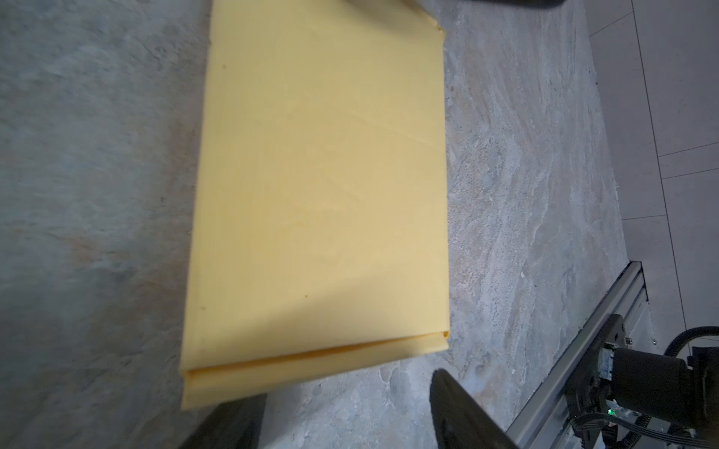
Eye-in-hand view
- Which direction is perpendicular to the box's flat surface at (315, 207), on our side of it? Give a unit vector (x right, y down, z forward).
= (0.56, -0.13, -0.82)
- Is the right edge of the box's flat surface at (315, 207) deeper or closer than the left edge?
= Deeper
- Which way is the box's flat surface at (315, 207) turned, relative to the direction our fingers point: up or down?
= Up
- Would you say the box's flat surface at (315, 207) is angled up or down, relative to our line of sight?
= Up
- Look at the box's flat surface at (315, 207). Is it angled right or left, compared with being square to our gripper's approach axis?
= Right
